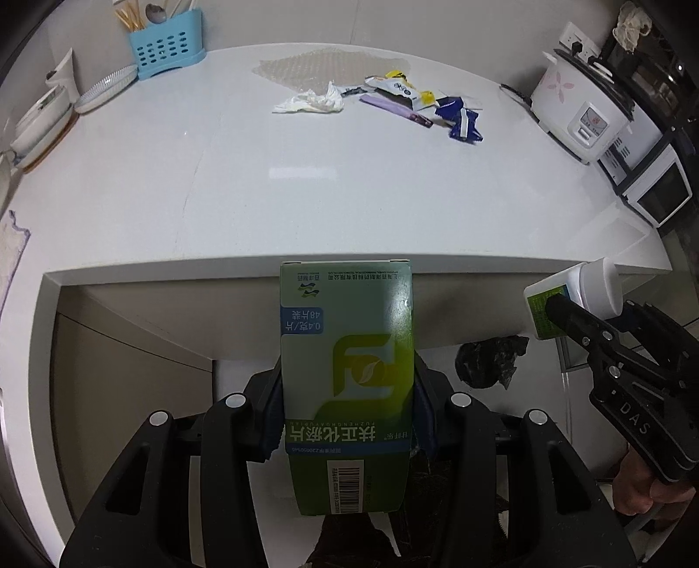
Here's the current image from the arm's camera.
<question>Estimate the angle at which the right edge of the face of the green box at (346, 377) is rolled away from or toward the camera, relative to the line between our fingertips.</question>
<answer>0°</answer>
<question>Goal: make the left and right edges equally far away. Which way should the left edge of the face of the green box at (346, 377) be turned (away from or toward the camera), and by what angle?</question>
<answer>turn it away from the camera by 1°</answer>
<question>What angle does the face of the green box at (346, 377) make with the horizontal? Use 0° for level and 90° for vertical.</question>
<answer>17°</answer>
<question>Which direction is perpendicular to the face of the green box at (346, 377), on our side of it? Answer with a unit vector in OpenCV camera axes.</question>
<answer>[0.02, -0.13, -0.99]</answer>
